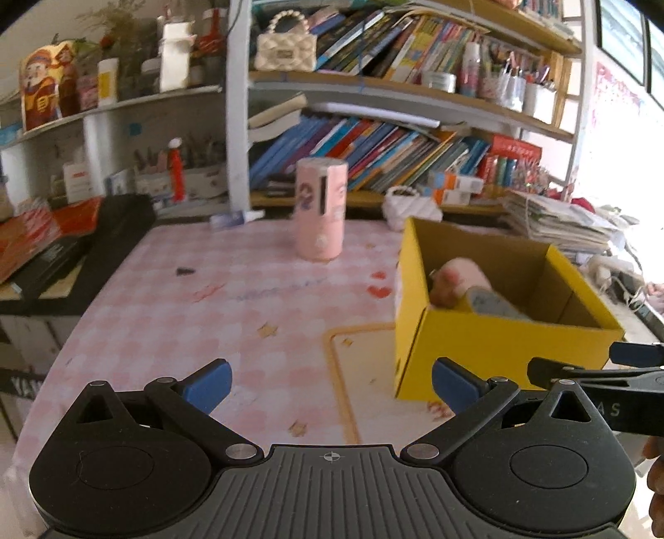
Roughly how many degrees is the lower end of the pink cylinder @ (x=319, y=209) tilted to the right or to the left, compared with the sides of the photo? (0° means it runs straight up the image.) 1 degree to the left
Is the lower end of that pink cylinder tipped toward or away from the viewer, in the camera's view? Away from the viewer
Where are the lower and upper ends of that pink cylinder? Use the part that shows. (x=318, y=261) and (x=320, y=157)
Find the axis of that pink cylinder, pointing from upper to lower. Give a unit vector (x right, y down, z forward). [-0.04, 0.87, 0.48]
